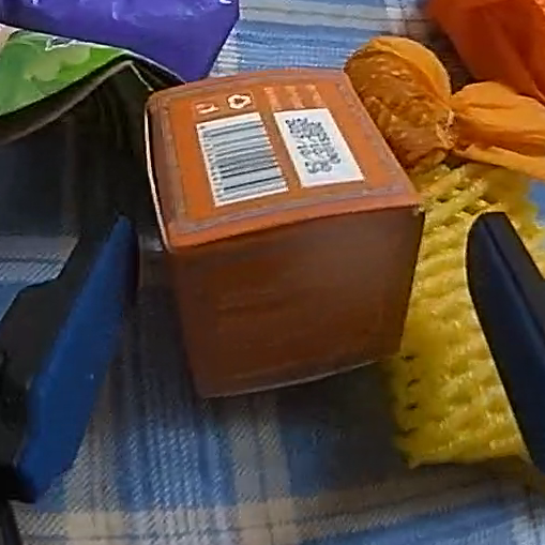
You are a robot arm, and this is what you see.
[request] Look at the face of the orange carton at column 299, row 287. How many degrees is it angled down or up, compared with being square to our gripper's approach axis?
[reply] 12 degrees down
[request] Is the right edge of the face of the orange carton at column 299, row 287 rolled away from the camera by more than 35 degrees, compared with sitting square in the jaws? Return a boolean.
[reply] false
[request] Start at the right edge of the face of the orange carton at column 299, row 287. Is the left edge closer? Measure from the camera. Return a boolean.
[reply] true
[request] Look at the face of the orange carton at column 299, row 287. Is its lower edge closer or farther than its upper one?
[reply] farther
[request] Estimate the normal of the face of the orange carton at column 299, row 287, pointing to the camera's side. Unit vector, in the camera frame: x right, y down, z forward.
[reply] (0.21, 0.70, -0.68)
